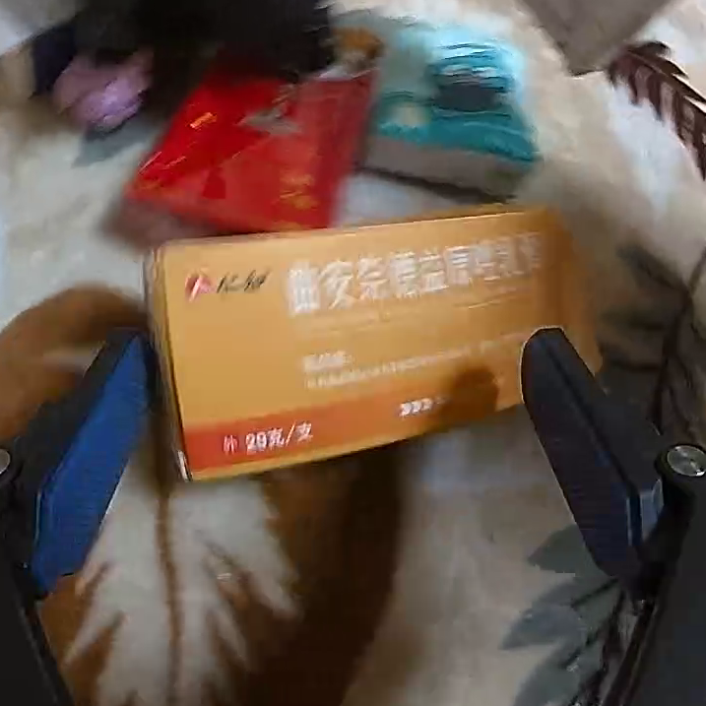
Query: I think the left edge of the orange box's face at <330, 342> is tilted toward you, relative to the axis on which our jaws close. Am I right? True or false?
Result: true
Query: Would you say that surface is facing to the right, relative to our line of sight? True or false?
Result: true
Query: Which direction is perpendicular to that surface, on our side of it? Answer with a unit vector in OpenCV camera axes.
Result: [0.38, 0.00, -0.93]
